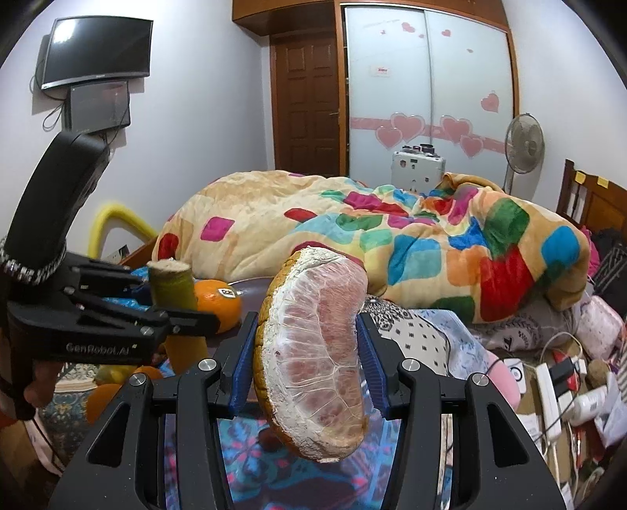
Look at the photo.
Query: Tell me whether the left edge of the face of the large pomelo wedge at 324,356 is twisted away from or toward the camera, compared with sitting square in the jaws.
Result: toward the camera
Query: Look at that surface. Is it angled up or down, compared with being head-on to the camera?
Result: up
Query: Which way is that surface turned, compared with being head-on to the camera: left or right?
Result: right
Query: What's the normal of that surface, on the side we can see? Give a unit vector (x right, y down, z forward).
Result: [0.50, -0.55, -0.67]
